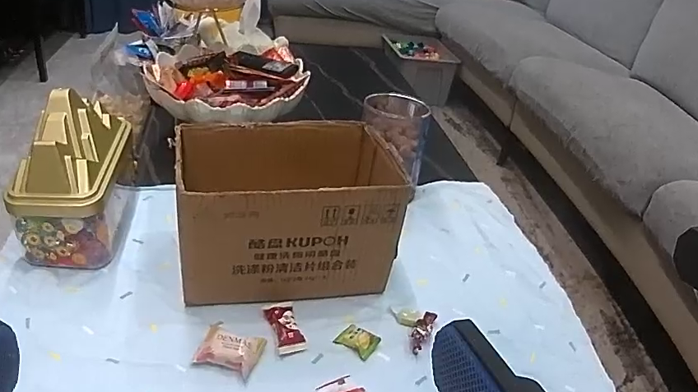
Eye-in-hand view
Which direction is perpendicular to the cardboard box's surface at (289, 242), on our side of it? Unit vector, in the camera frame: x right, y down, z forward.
[0.26, 0.57, -0.78]
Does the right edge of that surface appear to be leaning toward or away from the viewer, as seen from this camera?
away
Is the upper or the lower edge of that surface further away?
the lower edge
